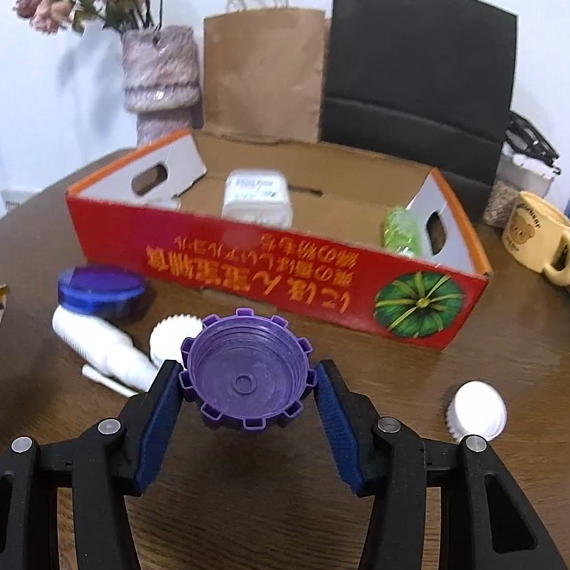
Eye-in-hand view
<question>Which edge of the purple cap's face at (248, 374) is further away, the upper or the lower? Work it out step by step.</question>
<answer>Normal (right, down, forward): (0.07, -0.63, -0.77)
Result: Upper.</answer>
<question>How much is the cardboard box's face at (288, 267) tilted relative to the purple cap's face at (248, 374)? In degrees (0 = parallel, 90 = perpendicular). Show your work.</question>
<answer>Normal (right, down, forward): (-0.25, 0.65, -0.72)
Other normal: (0.07, -0.63, -0.77)
Result: 83 deg.</answer>
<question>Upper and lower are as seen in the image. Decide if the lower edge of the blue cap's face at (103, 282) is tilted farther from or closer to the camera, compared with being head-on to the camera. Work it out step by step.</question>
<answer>Normal (right, down, forward): (0.20, -0.93, -0.30)
Result: Closer.</answer>
